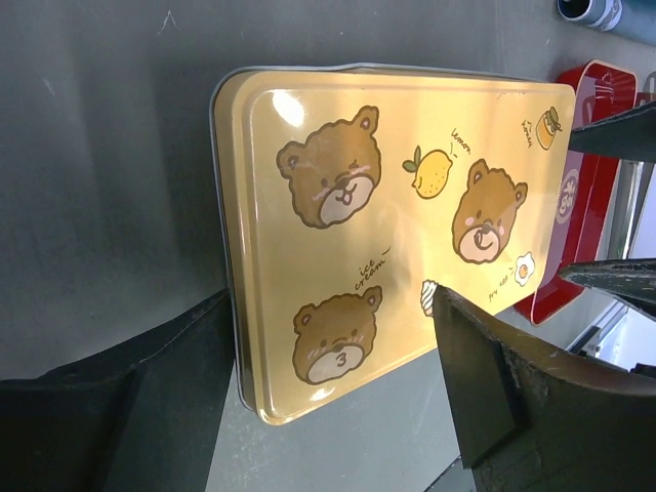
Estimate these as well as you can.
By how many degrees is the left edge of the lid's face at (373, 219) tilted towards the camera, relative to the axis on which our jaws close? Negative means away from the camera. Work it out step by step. Normal (right, down, forward): x=0.59, y=0.25, z=-0.77
Line between the fingertips: x=1.00, y=0.00, z=-0.03
Result: 38
